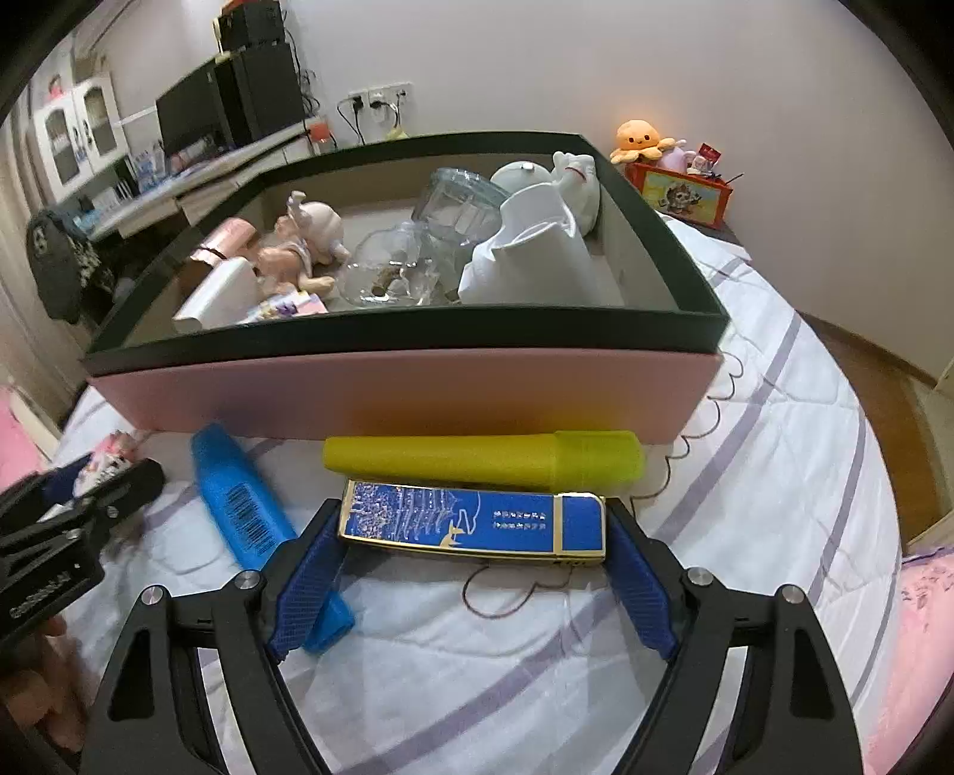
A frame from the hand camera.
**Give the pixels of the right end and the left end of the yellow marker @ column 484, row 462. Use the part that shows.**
column 646, row 463 and column 322, row 454

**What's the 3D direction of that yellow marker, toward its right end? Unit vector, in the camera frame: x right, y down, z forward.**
(0.99, 0.00, -0.13)

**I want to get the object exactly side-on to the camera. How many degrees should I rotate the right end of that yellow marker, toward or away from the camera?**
turn it 7 deg away from the camera

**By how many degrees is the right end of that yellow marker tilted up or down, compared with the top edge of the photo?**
2 deg down

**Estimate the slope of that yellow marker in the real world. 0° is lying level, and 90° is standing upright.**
2 deg

